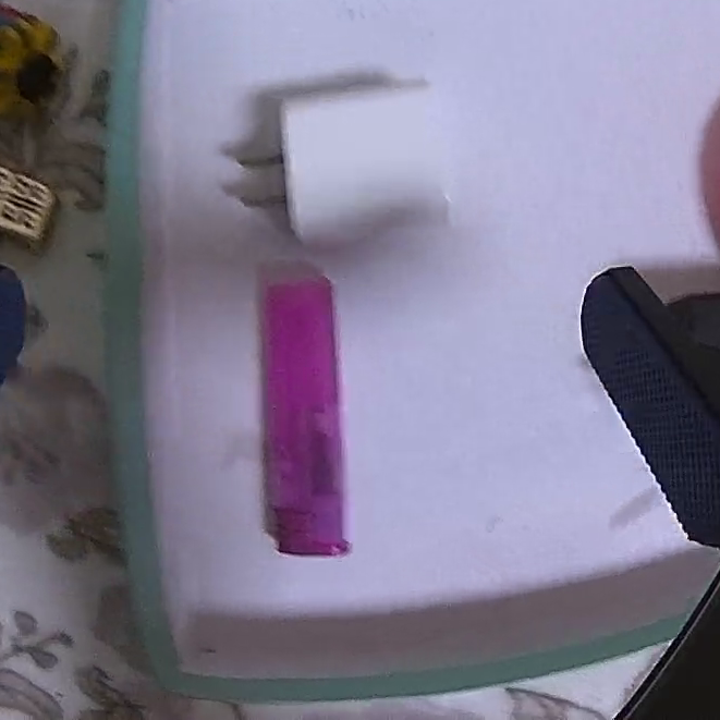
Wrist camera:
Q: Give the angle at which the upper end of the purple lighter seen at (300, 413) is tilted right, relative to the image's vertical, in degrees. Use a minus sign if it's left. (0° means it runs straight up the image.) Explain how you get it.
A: Ends: upper (293, 265); lower (307, 558)
Result: -3
